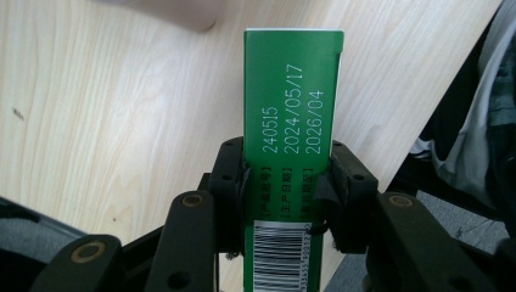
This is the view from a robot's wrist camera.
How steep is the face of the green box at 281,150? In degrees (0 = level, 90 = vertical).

6 degrees

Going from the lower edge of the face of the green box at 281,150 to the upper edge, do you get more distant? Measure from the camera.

no

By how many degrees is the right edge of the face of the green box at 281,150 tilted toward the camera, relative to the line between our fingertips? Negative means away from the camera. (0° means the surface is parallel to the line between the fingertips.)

2

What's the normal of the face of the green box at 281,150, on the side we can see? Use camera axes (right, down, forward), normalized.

(-0.03, 0.21, -0.98)

